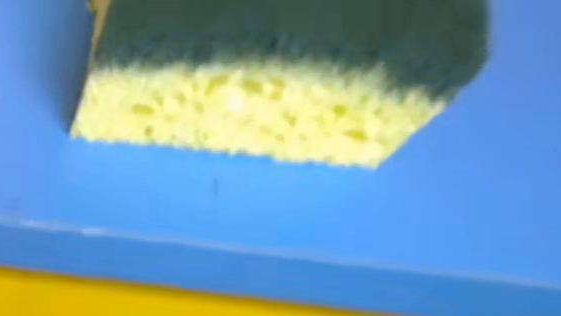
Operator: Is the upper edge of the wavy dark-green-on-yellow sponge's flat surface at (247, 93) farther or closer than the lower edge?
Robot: Closer.
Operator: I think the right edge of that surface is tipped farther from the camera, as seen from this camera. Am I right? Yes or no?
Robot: Yes.
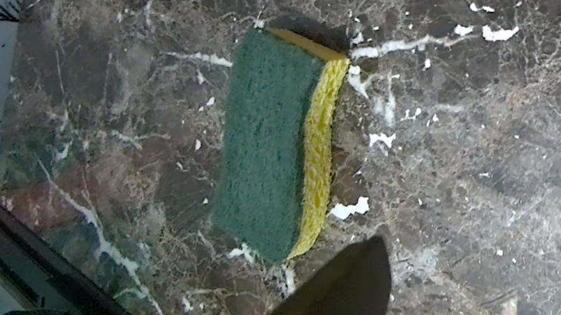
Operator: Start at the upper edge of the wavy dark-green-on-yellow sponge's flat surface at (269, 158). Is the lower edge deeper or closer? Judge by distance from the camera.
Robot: Deeper.
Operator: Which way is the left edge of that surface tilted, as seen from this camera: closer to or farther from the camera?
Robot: Farther.
